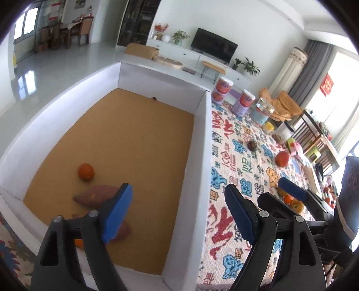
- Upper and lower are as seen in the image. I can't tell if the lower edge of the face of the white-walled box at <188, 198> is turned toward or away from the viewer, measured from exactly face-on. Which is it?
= toward
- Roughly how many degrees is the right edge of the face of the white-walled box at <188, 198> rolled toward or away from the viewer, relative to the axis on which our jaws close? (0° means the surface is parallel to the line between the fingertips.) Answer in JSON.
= {"direction": "toward", "degrees": 70}
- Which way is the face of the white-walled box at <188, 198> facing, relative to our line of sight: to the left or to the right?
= left
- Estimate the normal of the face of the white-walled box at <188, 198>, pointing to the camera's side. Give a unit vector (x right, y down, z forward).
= x=-0.93, y=-0.34, z=-0.10
